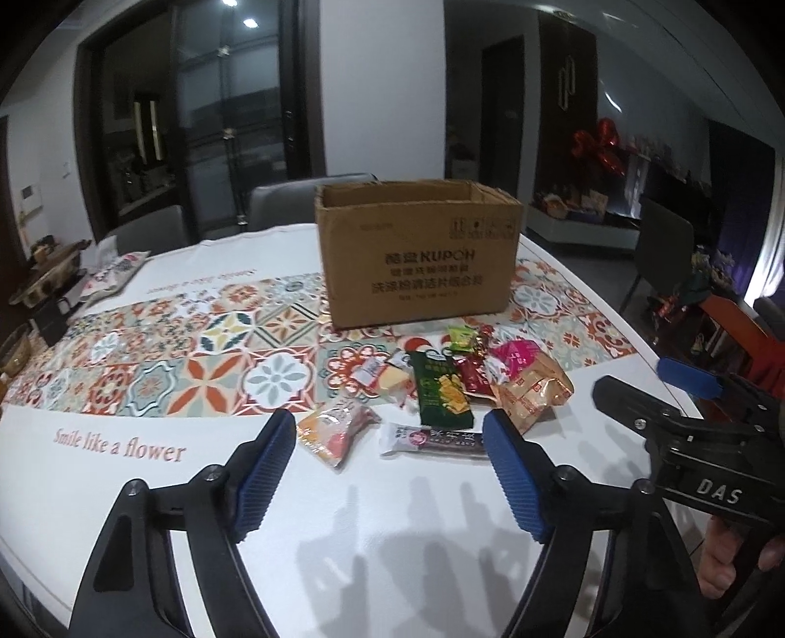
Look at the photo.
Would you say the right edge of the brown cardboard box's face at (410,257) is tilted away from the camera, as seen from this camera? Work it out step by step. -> Normal (right, down, forward): x=0.17, y=0.59, z=-0.79
Result: yes
